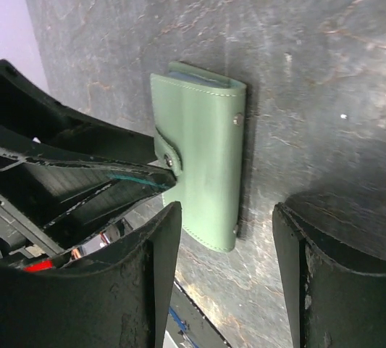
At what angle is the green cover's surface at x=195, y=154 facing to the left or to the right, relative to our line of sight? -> To the left by 57°
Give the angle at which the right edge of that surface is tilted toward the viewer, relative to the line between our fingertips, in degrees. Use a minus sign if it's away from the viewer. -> 48
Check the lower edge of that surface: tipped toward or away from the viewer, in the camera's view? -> Away from the viewer
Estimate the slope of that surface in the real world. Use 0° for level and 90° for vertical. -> 1°
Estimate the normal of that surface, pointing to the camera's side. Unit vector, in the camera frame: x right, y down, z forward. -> x=-0.81, y=0.28, z=-0.51
